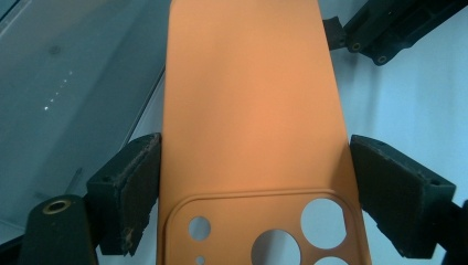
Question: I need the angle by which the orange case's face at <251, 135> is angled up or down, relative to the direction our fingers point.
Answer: up by 36°

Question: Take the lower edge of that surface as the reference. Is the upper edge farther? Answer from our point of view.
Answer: yes

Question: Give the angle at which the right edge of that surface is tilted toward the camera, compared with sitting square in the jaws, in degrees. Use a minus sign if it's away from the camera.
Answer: 0

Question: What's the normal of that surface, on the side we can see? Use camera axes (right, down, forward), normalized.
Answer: x=0.00, y=-0.32, z=-0.95

